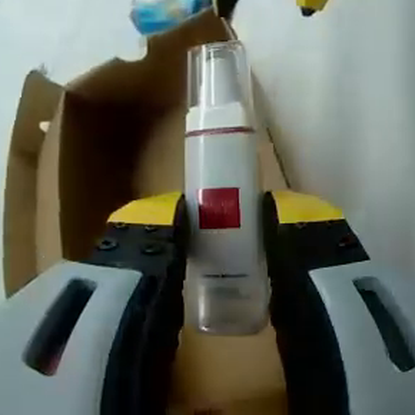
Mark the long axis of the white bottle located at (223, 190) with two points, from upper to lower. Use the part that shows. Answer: (216, 41) and (230, 335)
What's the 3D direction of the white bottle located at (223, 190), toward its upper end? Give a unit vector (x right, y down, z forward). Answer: x=-0.03, y=-1.00, z=0.09
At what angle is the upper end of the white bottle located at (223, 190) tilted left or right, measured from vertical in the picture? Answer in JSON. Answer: {"direction": "left", "degrees": 3}
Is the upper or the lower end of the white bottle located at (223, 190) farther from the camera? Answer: The upper end
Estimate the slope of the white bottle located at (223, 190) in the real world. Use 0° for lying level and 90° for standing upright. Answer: 5 degrees
